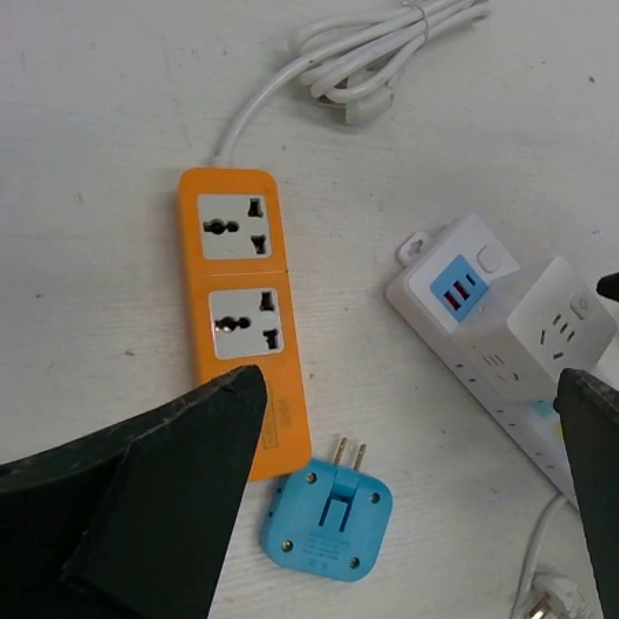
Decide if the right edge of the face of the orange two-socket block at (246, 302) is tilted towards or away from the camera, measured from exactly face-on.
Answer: Away from the camera.
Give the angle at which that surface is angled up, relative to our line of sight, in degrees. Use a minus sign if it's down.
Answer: 10
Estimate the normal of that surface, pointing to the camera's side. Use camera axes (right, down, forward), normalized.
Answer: [0.29, -0.15, -0.95]
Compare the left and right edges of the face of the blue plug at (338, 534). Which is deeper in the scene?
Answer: The right edge.
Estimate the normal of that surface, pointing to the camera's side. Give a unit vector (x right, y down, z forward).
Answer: [0.30, -0.17, -0.94]
